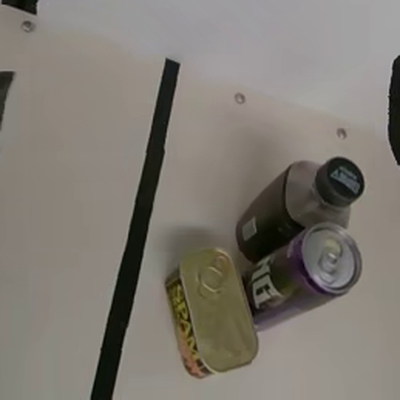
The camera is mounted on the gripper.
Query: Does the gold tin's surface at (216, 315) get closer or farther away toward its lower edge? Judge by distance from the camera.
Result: closer
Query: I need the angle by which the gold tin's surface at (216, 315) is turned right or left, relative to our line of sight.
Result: 20° right
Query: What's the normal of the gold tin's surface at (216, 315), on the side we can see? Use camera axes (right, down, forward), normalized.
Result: (0.31, -0.36, -0.88)
